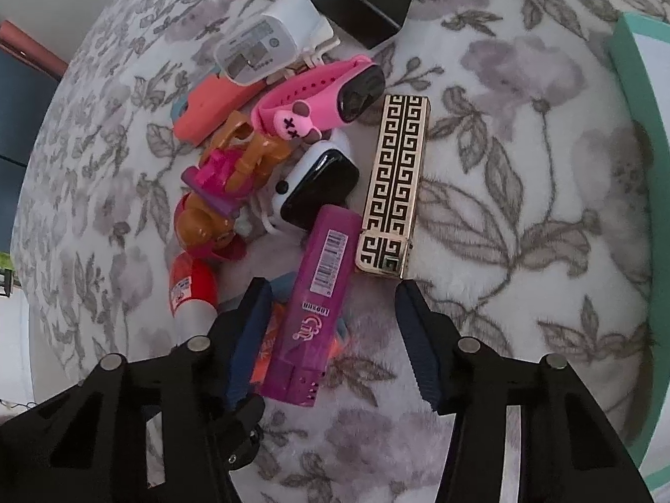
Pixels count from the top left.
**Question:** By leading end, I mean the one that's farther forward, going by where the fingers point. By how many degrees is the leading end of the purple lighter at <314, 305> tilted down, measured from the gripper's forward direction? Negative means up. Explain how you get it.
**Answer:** Ends: upper <342, 206>; lower <286, 403>
Axis, lower to upper (right, down, forward): x=0.24, y=-0.89, z=0.39
Fingers: x=-0.02, y=-0.40, z=0.92
Result: -43

